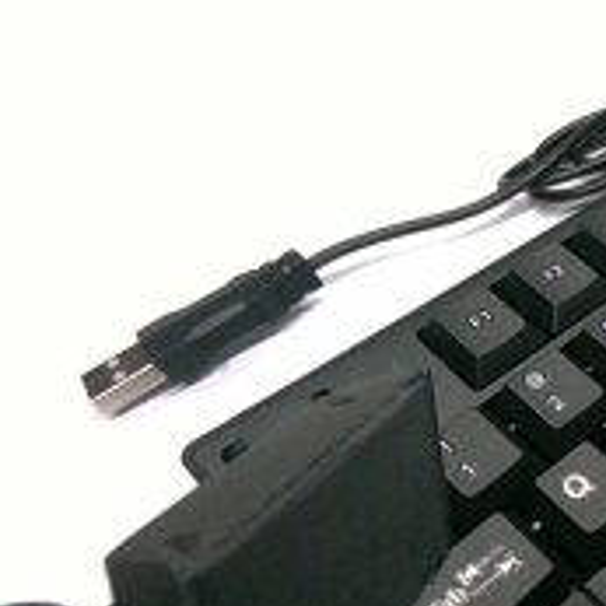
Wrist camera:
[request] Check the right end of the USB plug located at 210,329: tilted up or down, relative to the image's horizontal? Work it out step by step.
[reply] Ends: right 312,266; left 92,400
Result: up
